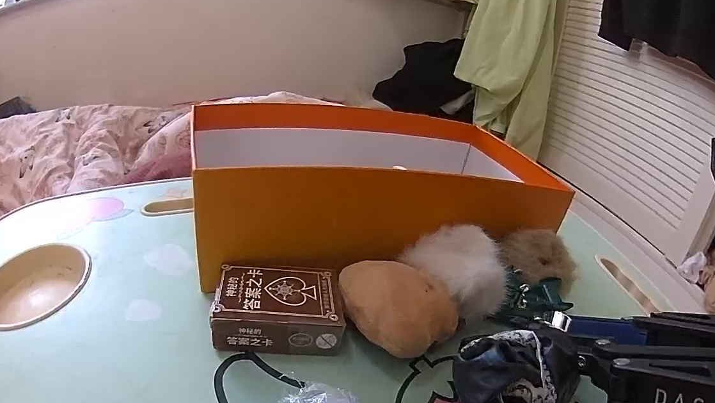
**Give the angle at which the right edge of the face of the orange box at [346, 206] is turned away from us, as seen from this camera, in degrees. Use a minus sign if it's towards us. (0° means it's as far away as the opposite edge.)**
22

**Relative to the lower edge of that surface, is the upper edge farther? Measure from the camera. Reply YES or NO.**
NO

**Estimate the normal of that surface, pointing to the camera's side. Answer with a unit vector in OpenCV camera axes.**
(0.34, 0.48, -0.81)

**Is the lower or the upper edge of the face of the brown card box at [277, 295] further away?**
upper

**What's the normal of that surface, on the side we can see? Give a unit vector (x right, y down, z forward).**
(0.21, -0.88, -0.43)

